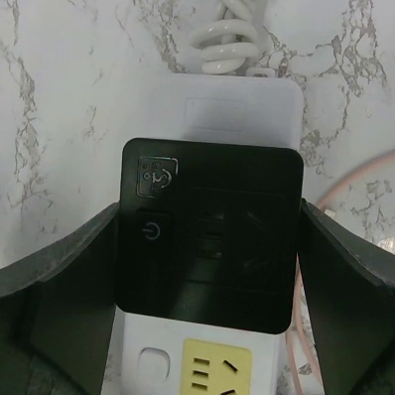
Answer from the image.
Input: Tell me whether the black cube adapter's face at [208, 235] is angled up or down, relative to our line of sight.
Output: Down.
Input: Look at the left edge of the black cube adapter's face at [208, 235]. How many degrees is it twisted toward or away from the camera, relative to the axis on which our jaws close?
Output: Away by 8°.
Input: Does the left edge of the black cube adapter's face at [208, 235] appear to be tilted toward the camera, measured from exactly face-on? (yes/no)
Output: No.
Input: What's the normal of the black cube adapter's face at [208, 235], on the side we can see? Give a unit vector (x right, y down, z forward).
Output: (-0.18, 0.14, -0.97)
